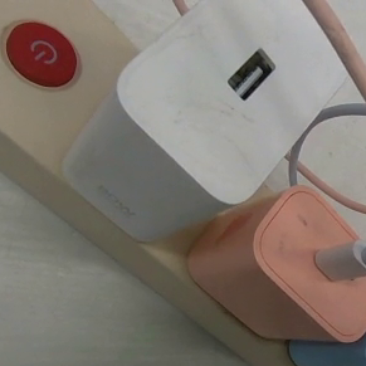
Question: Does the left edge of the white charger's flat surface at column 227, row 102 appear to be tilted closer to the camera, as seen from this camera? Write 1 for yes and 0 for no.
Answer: 1

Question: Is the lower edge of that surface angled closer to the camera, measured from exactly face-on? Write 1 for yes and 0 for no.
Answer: 1

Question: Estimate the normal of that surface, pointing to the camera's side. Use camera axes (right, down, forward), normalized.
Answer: (0.27, -0.14, -0.95)

